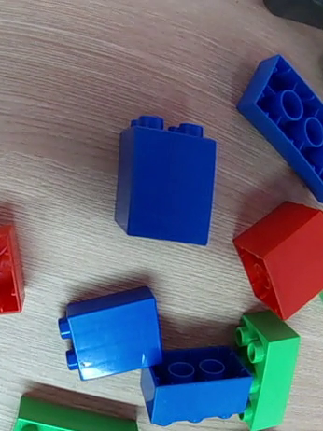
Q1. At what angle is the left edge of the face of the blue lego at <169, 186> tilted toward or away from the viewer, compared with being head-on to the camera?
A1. toward the viewer by 16°

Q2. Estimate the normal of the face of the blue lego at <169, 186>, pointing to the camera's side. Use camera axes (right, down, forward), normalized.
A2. [0.25, 0.13, -0.96]

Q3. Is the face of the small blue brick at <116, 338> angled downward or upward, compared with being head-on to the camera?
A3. downward

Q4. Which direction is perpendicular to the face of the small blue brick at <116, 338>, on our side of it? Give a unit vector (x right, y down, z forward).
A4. [0.25, 0.11, -0.96]

